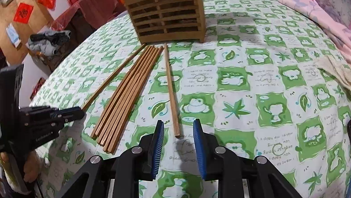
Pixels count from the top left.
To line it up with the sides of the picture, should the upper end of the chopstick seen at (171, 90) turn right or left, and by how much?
Turn it 8 degrees right.
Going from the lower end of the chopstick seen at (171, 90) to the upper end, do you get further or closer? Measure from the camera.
Further.
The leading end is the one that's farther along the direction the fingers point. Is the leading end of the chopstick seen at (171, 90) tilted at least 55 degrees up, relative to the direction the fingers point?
No.
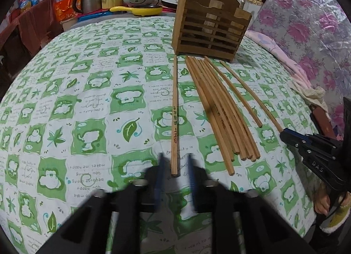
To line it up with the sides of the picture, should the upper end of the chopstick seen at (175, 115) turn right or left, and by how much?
Turn it 1 degree left.
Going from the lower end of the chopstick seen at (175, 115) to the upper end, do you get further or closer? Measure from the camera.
Further.
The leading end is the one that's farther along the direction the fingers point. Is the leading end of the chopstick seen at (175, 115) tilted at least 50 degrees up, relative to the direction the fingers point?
No.
